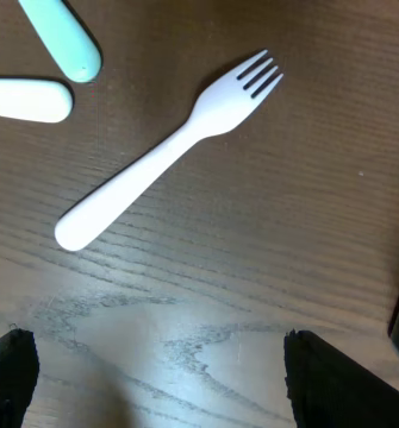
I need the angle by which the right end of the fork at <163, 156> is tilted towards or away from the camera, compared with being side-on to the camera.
Towards the camera by 8°.
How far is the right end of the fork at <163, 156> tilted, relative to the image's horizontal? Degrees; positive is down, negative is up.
-40
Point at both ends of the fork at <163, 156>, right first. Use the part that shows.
<276, 63> and <59, 243>
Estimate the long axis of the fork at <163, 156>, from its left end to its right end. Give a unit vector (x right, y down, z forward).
x=0.78, y=-0.61, z=-0.14
